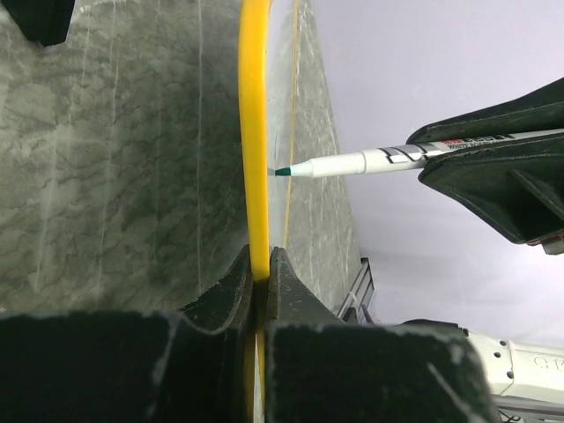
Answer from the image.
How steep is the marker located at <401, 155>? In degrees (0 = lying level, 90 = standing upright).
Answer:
63°
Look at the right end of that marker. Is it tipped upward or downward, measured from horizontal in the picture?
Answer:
upward
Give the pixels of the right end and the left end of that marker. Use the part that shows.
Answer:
<563, 127> and <275, 176>
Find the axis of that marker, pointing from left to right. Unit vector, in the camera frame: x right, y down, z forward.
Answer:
(0.98, -0.17, 0.04)
